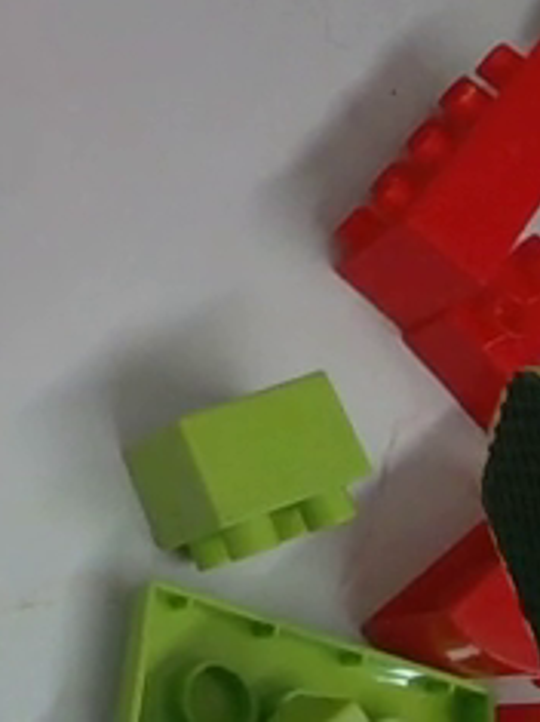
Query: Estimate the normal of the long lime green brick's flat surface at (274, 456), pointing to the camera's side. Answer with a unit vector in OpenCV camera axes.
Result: x=0.35, y=-0.24, z=-0.90
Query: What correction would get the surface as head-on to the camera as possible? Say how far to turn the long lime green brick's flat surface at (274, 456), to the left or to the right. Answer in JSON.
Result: {"turn": "left", "degrees": 21}
